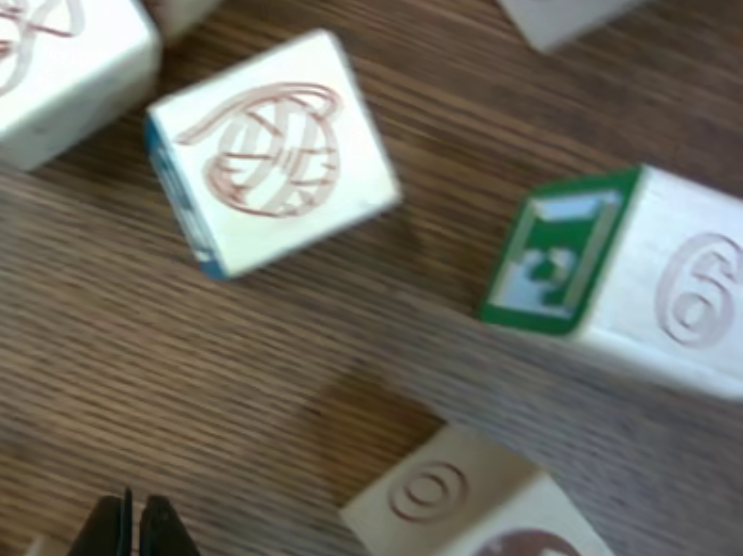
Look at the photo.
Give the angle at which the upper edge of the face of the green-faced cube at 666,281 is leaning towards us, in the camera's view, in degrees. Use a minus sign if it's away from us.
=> 3
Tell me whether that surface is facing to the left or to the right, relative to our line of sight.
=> right
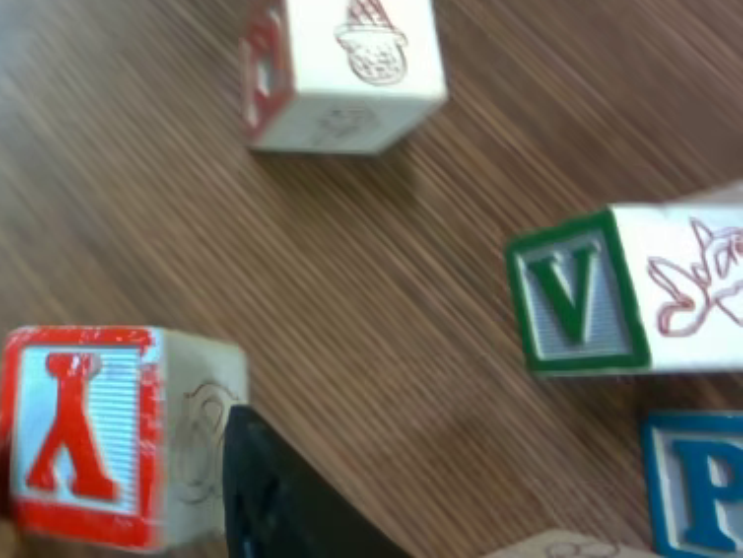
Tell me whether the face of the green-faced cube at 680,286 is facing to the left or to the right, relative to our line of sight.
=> right
